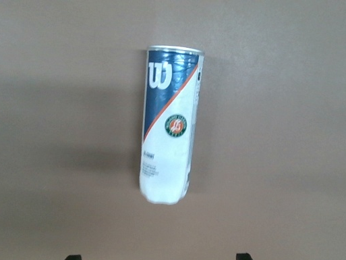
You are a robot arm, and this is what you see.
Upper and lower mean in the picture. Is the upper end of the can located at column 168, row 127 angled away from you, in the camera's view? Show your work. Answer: Ends: upper column 176, row 46; lower column 161, row 203
Axis, lower to upper (right, down, forward): x=0.10, y=-0.98, z=-0.19
Result: no
